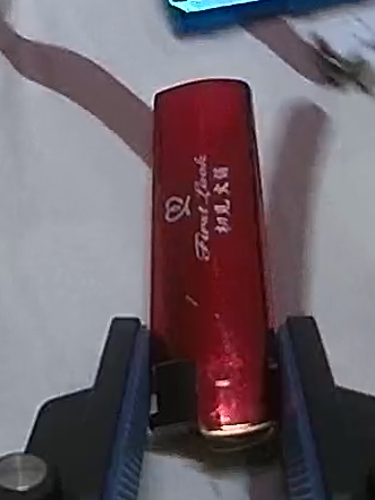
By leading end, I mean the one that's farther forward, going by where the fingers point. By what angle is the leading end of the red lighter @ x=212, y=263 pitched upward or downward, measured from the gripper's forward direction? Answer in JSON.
{"direction": "up", "degrees": 41}
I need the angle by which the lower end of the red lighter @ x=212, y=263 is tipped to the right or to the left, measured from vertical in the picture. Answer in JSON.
{"direction": "right", "degrees": 4}
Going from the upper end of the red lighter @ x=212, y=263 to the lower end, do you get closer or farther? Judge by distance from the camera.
Closer
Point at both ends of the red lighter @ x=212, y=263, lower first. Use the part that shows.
x=225, y=446 and x=198, y=80
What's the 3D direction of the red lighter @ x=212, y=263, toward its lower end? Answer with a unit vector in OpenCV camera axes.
(0.05, 0.89, -0.45)
